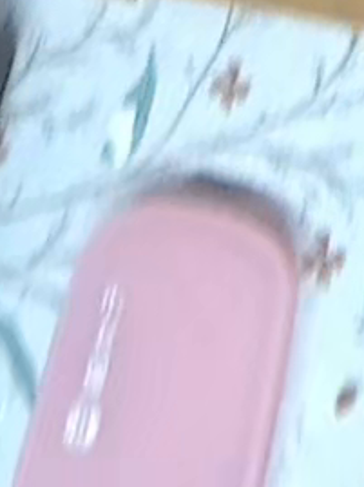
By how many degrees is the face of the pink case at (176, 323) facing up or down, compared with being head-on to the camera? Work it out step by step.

Normal (right, down, forward): [-0.32, -0.07, -0.95]
Result: 2 deg up

